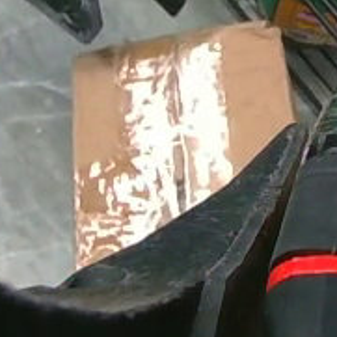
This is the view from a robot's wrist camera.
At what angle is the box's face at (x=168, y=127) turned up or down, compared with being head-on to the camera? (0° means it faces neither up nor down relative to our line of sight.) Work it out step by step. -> Normal (right, down, forward): [-0.23, -0.33, -0.91]
Result: 23° up
